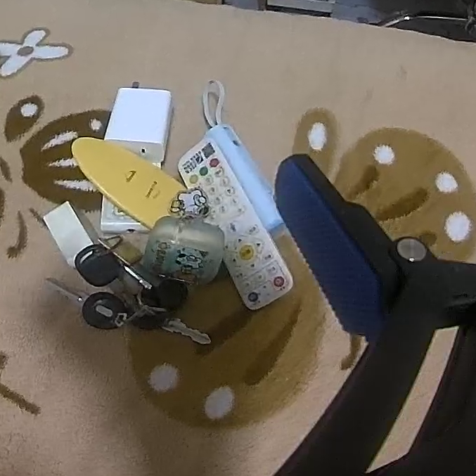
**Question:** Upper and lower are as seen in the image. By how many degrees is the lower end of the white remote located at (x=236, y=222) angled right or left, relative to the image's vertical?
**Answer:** right by 26°

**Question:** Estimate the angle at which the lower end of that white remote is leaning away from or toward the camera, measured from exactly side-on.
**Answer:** toward by 16°

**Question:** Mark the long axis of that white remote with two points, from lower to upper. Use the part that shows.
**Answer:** (x=274, y=301) and (x=196, y=143)

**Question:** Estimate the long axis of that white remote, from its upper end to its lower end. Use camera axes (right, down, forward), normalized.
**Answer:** x=0.43, y=0.87, z=-0.24

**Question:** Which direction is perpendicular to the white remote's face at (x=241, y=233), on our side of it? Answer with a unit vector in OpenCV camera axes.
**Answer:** x=-0.45, y=-0.01, z=-0.89

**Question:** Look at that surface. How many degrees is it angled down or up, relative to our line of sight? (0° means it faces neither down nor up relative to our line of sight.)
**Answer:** up by 1°

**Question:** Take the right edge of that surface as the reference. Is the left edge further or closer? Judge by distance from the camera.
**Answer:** further

